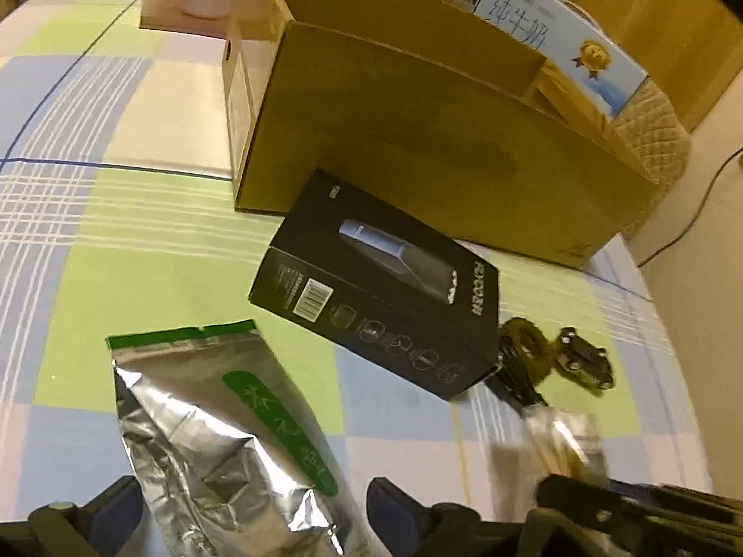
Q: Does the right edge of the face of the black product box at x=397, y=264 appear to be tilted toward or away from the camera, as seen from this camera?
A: away
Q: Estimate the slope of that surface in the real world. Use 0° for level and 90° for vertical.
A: 2°
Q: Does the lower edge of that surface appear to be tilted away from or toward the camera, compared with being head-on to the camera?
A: toward
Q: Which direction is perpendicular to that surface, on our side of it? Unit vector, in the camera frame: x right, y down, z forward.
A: [0.42, -0.61, -0.67]
